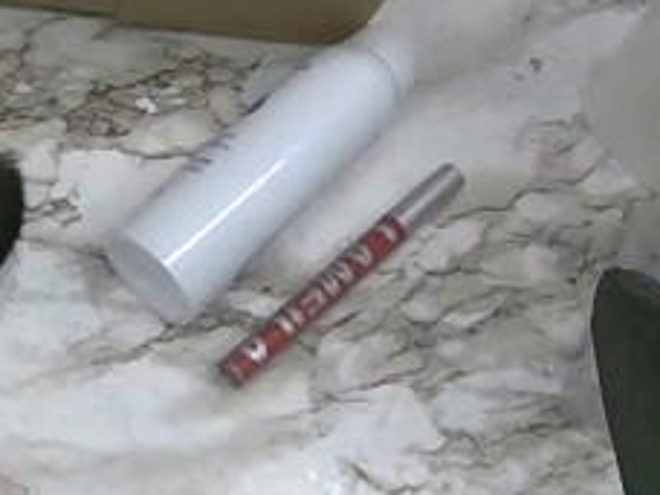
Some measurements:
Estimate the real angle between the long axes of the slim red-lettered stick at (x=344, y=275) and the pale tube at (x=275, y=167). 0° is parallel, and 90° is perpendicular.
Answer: 3 deg
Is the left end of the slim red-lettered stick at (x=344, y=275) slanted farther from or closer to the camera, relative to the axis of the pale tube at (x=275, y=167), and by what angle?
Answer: 1 deg farther from the camera
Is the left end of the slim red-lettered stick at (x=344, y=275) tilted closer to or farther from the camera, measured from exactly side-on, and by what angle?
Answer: 27 deg closer to the camera
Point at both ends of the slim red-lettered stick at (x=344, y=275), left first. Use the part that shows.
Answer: (x=226, y=380) and (x=460, y=170)
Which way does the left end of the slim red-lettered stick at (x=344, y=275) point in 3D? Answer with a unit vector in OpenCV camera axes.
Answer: (-0.67, 0.58, -0.46)
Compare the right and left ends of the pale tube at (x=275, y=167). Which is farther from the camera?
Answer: The right end
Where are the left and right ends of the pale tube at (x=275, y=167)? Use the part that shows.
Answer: (x=135, y=293) and (x=414, y=42)
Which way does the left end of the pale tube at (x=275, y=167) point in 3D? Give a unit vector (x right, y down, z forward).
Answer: (-0.63, 0.62, -0.47)
